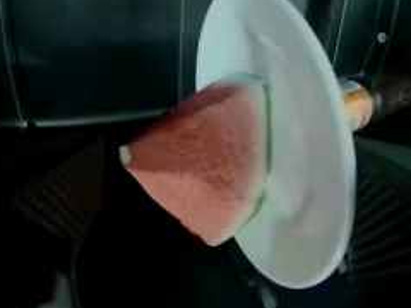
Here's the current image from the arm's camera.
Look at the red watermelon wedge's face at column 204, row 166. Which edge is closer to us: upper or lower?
Upper
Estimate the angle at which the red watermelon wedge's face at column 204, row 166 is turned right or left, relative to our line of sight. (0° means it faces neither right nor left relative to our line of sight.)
2 deg right
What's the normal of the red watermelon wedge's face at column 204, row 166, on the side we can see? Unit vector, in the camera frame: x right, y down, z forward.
x=0.03, y=0.49, z=-0.87
